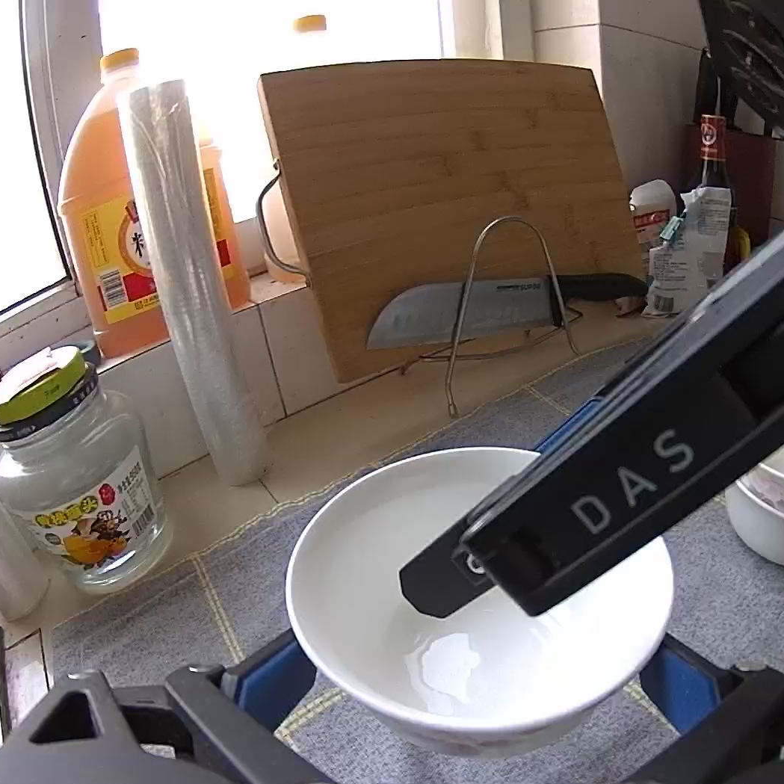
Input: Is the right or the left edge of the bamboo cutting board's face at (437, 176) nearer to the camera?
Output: the left edge
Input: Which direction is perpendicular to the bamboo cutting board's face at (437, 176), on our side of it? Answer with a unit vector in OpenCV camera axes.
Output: (0.44, 0.03, -0.90)
